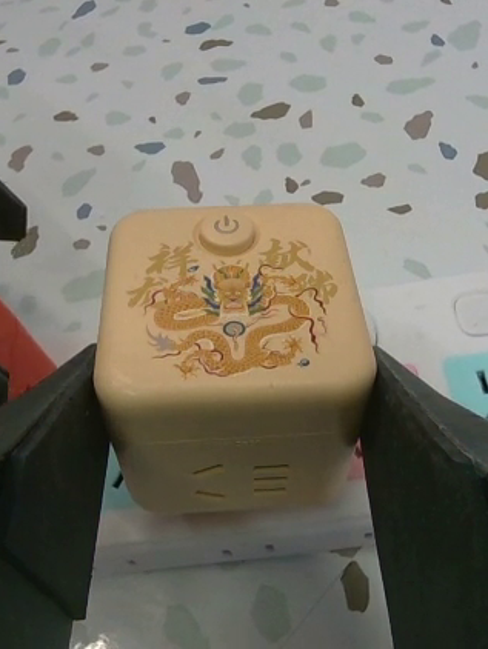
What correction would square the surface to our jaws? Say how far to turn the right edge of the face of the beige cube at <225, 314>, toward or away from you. turn it away from me by 1°
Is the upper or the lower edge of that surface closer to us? the lower edge
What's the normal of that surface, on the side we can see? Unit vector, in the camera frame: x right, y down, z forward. x=-0.01, y=-0.62, z=-0.79
